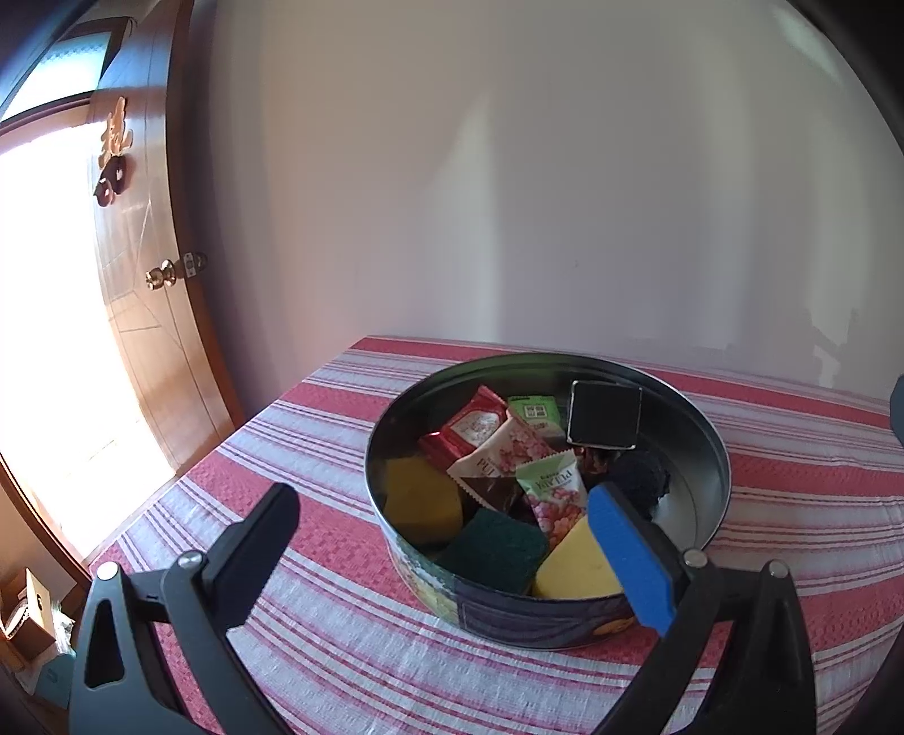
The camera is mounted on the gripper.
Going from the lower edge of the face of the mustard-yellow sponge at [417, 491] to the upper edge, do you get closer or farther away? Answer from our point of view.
Farther away.
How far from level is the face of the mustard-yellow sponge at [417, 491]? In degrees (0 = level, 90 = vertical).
1°.
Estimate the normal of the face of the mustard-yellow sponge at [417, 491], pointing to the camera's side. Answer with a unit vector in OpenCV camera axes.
(-0.05, -0.90, -0.44)
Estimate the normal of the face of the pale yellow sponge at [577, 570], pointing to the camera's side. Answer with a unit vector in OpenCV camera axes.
(-0.06, -0.84, -0.54)
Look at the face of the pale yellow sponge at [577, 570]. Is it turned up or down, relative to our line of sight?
Up.
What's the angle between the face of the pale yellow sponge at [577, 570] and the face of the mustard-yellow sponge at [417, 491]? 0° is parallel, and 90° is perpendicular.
6°.
